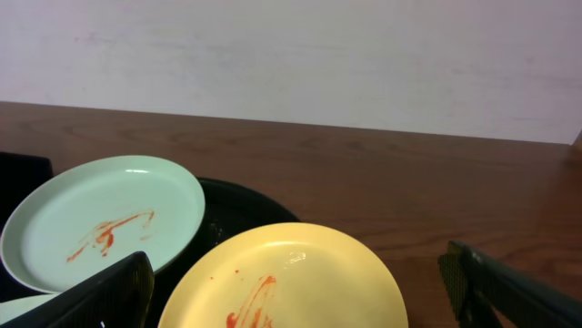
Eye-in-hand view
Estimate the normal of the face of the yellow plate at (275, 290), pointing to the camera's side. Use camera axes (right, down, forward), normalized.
(0.02, -0.80, -0.60)
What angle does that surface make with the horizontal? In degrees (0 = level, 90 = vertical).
7°
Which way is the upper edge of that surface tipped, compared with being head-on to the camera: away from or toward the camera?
away
